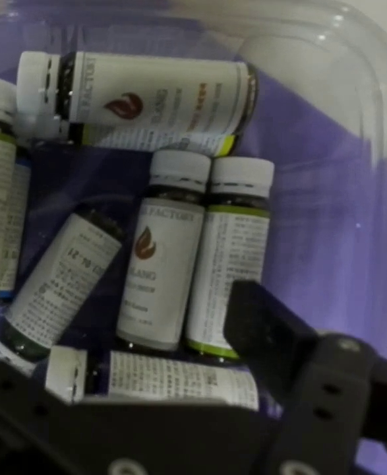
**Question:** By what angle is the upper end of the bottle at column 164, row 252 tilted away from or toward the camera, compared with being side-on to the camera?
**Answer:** 1° away

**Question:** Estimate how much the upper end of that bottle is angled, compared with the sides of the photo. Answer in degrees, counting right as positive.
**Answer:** 10

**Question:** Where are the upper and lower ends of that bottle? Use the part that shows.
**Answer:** column 182, row 151 and column 145, row 353

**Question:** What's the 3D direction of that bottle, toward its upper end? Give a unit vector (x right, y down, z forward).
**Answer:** x=0.17, y=-0.98, z=0.06

